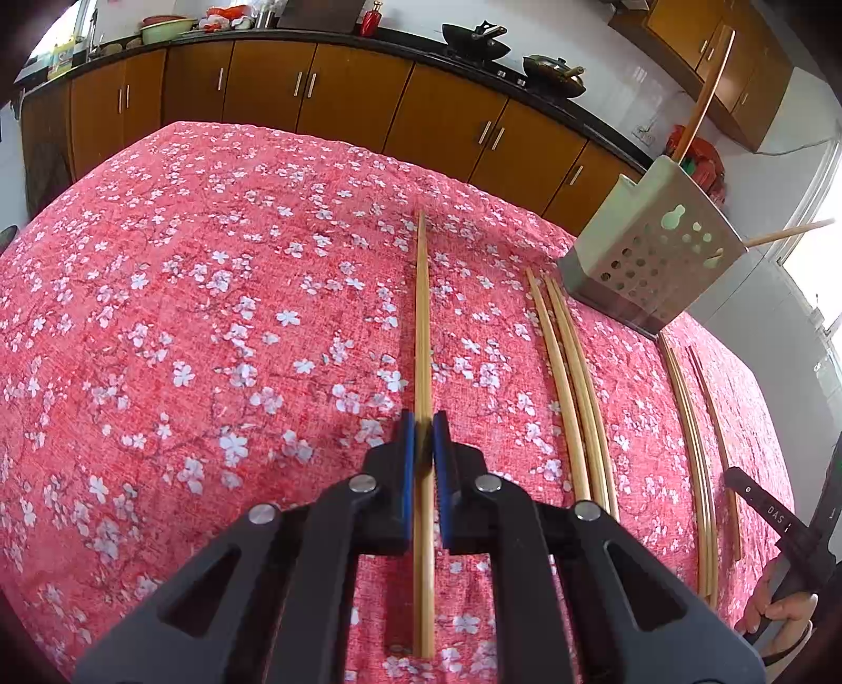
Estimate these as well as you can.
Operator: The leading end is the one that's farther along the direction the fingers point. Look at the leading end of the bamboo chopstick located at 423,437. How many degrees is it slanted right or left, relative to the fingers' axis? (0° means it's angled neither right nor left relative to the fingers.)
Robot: 0°
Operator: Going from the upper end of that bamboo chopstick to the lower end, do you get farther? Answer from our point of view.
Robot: No
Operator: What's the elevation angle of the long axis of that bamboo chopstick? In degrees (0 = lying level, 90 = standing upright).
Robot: 1°
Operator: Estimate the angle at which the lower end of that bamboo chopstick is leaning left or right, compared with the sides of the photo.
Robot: 0°
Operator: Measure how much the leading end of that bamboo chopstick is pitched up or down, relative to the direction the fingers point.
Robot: 36° up
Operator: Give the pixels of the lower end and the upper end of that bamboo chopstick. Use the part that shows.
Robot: 423,659 and 421,210
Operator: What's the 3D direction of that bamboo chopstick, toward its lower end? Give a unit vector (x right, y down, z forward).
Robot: x=0.00, y=0.78, z=-0.63
